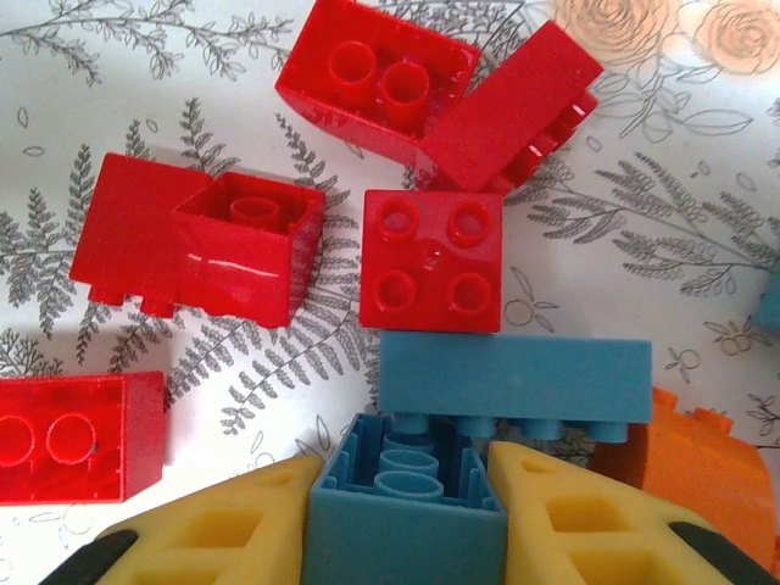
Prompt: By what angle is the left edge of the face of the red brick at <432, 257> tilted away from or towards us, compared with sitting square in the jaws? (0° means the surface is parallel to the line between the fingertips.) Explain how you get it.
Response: Normal (right, down, forward): [-0.08, -0.09, -0.99]
Line between the fingertips: [1.00, -0.02, -0.01]
Result: 4° away

